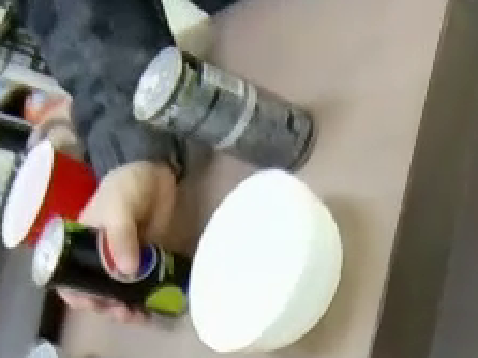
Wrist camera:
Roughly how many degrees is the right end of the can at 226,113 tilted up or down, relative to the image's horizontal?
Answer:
Down by 22 degrees
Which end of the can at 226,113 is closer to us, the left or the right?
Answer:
Left
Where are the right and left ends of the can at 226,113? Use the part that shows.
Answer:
310,149 and 141,80
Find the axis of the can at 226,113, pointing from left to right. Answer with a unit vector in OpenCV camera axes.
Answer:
[0.81, 0.32, 0.48]
